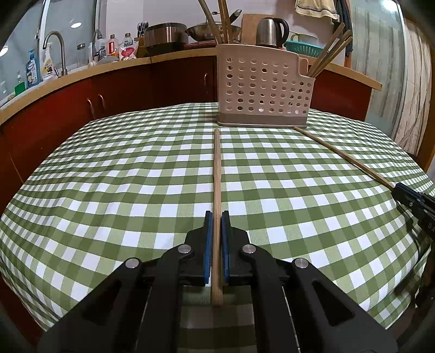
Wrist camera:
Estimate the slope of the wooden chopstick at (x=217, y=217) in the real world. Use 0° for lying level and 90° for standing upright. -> 1°.
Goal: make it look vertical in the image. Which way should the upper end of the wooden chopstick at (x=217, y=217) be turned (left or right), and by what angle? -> 0°.
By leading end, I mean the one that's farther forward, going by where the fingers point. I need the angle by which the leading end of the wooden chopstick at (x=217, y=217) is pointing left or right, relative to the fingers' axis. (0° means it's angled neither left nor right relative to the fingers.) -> 0°.
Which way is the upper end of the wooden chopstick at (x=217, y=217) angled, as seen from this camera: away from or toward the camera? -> Away.
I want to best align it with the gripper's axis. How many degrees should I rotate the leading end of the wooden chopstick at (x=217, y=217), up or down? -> Turn it 24° down.
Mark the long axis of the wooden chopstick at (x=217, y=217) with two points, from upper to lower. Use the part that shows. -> (x=217, y=128) and (x=216, y=305)
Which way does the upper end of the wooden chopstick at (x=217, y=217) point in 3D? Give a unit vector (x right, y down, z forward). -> (0.00, -0.63, 0.77)
